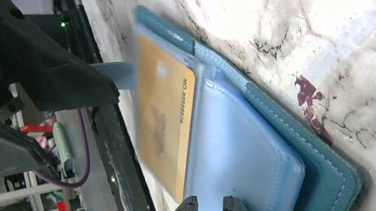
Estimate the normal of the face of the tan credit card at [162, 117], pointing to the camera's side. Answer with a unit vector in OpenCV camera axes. [-0.89, 0.15, -0.42]
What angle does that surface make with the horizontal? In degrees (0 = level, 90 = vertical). 1 degree.
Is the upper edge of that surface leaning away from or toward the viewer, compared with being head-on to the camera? Toward.
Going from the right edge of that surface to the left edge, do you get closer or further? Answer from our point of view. Further.
